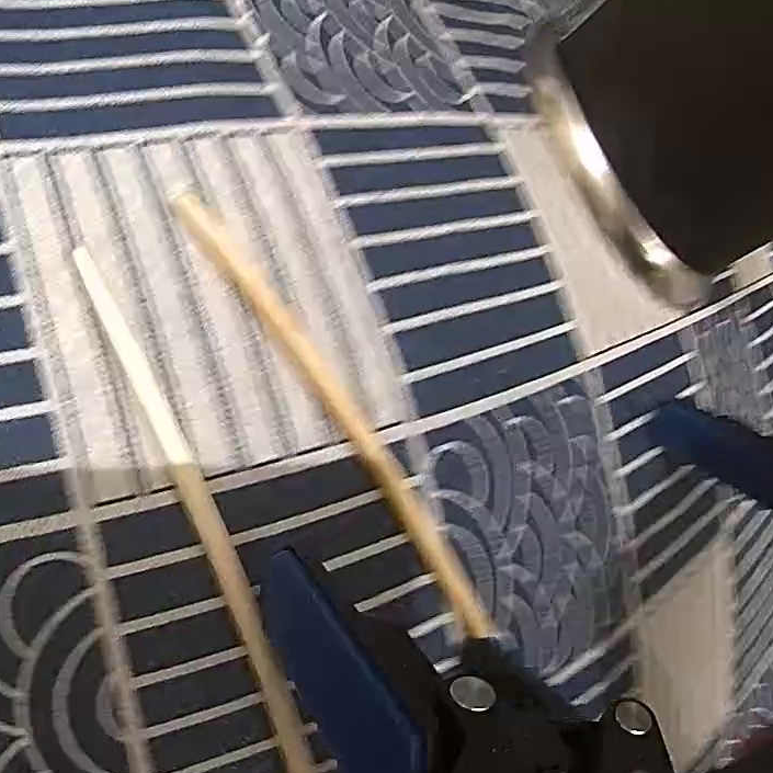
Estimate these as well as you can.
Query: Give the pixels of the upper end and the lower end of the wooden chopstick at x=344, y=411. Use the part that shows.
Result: x=176, y=195 and x=485, y=642
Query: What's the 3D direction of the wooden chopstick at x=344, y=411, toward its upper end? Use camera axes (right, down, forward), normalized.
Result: [-0.58, -0.79, -0.19]
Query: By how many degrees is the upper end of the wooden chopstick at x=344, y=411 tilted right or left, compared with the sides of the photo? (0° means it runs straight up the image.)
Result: 35 degrees left
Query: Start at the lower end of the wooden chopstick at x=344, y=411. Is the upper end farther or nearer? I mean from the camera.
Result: Nearer
